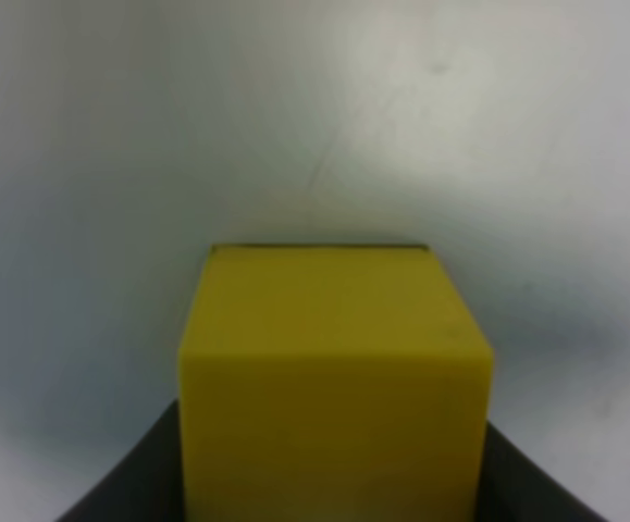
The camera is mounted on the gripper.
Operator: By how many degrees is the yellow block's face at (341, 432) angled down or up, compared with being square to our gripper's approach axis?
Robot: 5° up
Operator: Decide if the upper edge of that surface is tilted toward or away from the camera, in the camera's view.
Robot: toward the camera
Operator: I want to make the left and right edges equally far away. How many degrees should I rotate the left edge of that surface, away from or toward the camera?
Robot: turn it 7° away from the camera
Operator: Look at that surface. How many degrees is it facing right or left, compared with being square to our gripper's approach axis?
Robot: 3° right
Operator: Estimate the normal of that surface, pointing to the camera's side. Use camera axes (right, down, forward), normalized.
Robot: (0.07, 0.30, -0.95)
